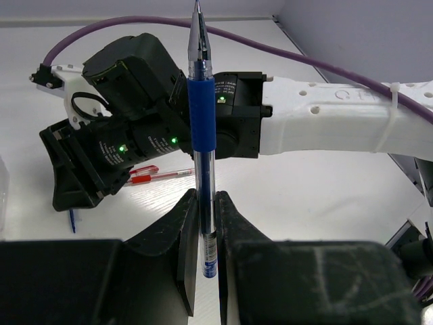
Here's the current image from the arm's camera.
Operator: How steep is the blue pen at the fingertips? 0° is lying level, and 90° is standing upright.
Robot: 57°
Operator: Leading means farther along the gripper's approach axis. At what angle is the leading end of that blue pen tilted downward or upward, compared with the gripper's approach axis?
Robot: 72° up
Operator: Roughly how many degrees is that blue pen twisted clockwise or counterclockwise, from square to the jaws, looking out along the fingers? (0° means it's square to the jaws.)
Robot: 0°
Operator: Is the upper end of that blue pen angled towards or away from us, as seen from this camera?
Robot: towards
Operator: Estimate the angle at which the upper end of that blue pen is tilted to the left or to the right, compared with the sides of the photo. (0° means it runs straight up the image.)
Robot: 2° left
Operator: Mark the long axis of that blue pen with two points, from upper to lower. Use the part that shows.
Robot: x=198, y=0 and x=208, y=277
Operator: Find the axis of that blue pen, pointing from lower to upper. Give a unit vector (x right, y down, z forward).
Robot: (-0.01, -0.85, -0.53)
